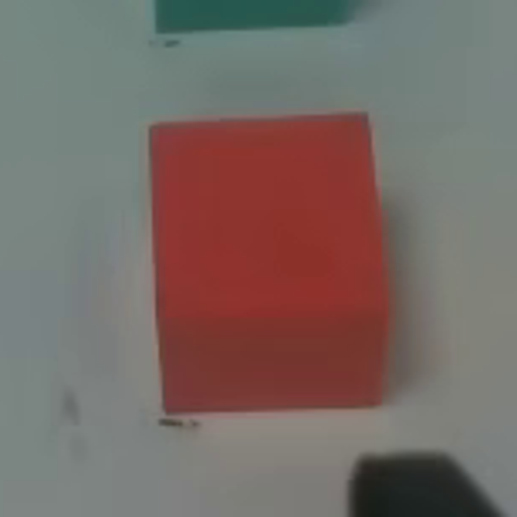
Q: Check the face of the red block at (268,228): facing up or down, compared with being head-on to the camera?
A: Up.
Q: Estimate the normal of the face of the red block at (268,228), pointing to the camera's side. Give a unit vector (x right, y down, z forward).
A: (-0.02, -0.46, -0.89)
